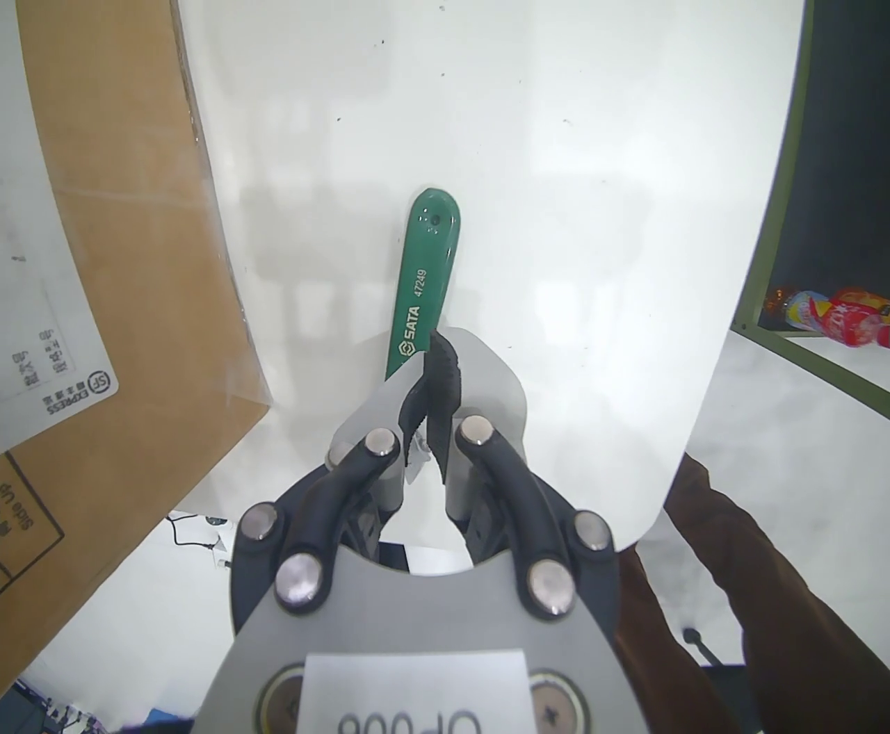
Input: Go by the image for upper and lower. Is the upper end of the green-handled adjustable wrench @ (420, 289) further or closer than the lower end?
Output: closer
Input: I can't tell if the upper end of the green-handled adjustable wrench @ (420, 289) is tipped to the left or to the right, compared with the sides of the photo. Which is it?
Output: right
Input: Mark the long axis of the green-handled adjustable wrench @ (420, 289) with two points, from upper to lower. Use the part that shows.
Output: (443, 190) and (398, 380)
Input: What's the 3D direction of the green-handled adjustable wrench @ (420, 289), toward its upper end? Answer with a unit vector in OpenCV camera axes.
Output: x=0.25, y=-0.87, z=-0.43
